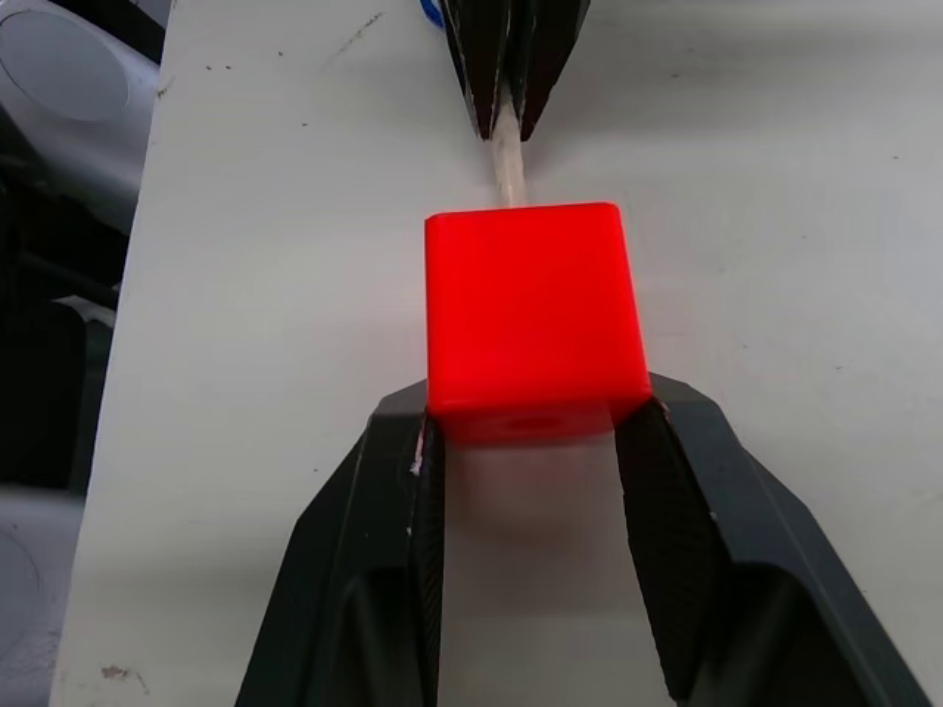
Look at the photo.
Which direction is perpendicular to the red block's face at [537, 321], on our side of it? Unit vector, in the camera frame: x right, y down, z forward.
x=-0.07, y=-0.29, z=-0.95
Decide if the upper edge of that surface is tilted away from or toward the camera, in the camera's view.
away
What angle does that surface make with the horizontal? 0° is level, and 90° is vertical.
4°
